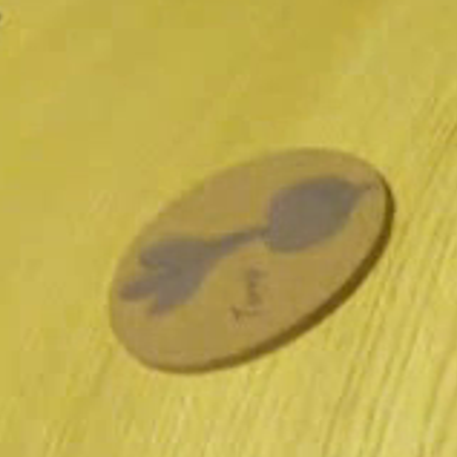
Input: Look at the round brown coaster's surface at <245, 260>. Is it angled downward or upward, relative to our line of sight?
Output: upward
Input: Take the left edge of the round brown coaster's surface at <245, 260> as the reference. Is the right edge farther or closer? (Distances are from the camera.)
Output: closer
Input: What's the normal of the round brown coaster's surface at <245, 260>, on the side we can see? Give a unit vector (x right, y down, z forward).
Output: [-0.51, -0.63, -0.59]
